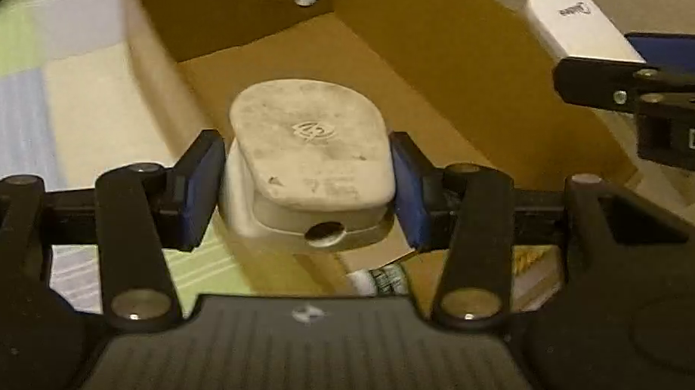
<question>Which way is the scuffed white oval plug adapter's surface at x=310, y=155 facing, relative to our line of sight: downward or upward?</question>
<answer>Upward</answer>
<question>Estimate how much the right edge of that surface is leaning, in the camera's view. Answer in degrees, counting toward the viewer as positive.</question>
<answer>-8</answer>
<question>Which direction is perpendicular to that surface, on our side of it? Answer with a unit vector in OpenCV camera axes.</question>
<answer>[0.17, -0.53, -0.83]</answer>
